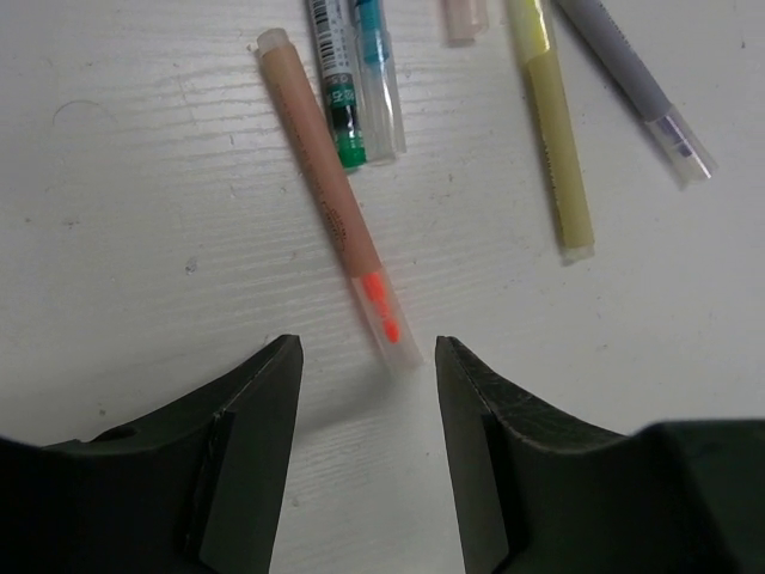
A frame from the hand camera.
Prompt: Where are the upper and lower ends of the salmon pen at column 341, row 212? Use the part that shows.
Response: column 265, row 31 and column 407, row 369

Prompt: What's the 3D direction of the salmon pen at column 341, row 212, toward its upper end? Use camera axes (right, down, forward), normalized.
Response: [-0.38, -0.91, -0.19]

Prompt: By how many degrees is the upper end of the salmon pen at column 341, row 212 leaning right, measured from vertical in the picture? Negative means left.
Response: -23

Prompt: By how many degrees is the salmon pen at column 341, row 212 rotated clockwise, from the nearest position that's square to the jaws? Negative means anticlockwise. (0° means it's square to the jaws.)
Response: -27

